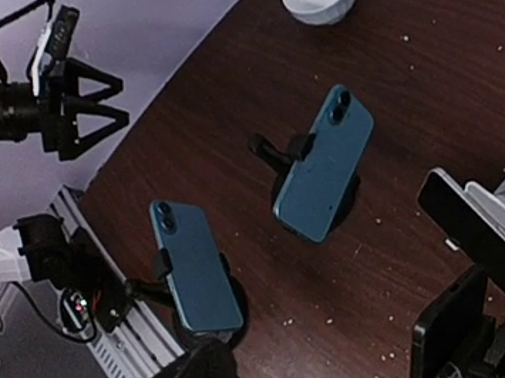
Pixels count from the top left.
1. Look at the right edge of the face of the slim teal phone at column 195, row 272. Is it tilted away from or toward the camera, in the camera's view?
away
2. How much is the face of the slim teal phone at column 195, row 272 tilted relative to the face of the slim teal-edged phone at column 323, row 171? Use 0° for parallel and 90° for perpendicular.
44 deg
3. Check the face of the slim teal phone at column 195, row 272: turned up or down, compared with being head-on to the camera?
up
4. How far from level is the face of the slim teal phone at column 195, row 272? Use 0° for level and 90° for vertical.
69 deg
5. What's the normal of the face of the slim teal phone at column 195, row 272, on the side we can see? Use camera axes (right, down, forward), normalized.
[0.59, -0.55, -0.59]
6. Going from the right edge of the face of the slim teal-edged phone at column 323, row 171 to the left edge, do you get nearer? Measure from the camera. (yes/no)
yes
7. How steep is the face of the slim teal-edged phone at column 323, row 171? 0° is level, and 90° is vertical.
77 deg
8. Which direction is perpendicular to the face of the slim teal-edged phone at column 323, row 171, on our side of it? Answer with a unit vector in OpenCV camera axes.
[0.61, 0.17, -0.78]
